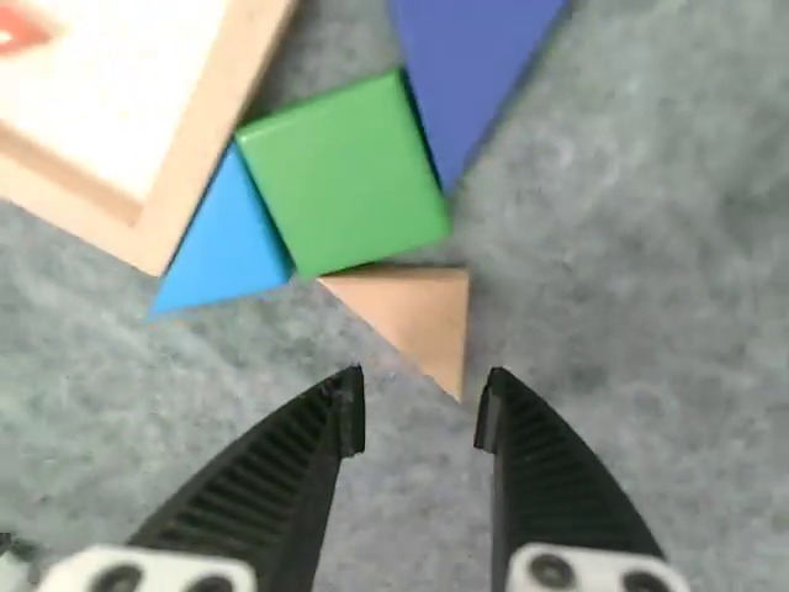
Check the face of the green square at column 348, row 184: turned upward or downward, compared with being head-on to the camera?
down
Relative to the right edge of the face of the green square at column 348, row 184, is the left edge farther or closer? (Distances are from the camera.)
farther
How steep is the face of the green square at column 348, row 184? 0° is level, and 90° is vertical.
2°
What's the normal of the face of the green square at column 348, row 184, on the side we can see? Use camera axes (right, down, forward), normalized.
(-0.09, 0.48, -0.87)
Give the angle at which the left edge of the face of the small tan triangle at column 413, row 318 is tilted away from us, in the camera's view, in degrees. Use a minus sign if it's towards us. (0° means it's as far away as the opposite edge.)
2
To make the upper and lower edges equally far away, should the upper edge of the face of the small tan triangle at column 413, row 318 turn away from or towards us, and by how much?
turn it 30° away from us
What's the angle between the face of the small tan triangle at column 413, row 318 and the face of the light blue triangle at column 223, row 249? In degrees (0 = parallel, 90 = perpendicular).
2°
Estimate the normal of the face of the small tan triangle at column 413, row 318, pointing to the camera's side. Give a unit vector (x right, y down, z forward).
(-0.06, 0.47, -0.88)
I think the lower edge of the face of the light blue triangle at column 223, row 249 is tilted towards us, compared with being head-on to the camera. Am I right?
no
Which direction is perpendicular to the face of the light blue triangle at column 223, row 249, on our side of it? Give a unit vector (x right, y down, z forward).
(-0.04, 0.44, -0.90)
